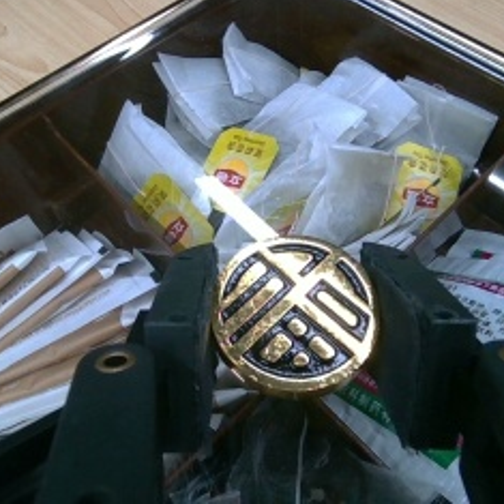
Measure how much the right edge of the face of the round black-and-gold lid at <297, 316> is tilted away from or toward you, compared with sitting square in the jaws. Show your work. Normal (right, down, forward): [-0.05, -0.51, -0.86]
Line between the fingertips: [1.00, 0.01, 0.02]
Result: 4° toward me.
